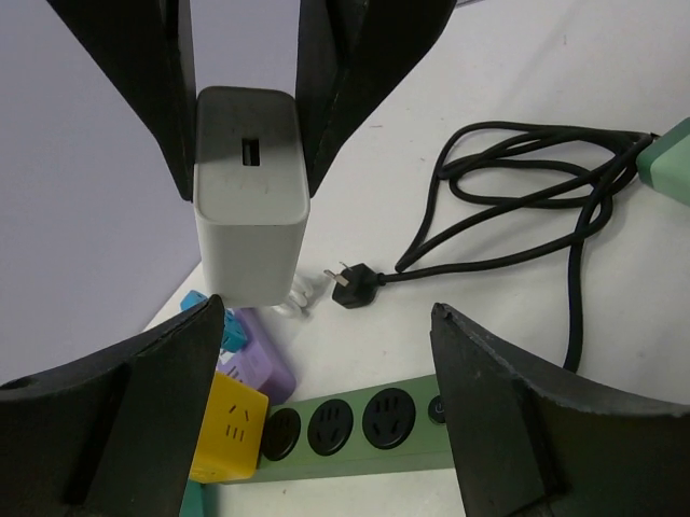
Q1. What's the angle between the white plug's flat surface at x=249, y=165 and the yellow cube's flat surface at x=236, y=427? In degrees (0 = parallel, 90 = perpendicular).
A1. 40 degrees

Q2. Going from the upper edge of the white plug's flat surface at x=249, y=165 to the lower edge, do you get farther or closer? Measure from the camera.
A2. closer

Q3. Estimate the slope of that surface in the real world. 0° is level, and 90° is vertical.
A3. 51 degrees

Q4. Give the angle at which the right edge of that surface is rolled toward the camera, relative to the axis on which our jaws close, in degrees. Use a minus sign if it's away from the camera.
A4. -13

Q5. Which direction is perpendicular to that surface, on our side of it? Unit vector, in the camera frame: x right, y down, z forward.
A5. (0.22, -0.48, -0.85)

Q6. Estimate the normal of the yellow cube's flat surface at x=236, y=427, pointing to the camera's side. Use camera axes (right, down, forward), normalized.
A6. (0.79, -0.34, -0.51)

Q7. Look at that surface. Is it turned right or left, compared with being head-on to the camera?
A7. right

